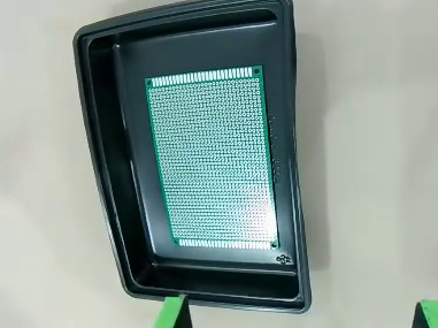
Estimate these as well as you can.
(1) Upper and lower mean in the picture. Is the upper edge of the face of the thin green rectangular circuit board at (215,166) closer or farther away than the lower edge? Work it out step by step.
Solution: Normal (right, down, forward): [-0.35, 0.29, -0.89]
Result: Closer
